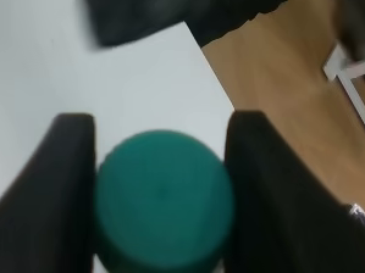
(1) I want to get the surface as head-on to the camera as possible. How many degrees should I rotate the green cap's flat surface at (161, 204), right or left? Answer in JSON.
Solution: {"turn": "left", "degrees": 9}
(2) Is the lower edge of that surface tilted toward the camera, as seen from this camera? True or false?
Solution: True
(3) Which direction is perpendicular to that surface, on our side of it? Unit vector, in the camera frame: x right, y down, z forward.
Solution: [0.15, -0.57, -0.81]
